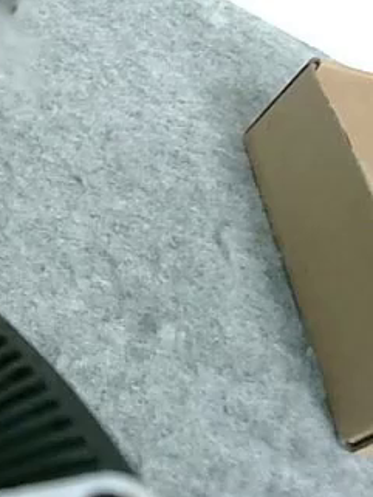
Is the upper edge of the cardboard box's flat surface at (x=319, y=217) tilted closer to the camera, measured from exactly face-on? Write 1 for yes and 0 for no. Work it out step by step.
Normal (right, down, forward): x=-0.84, y=-0.21, z=-0.50
Result: 0
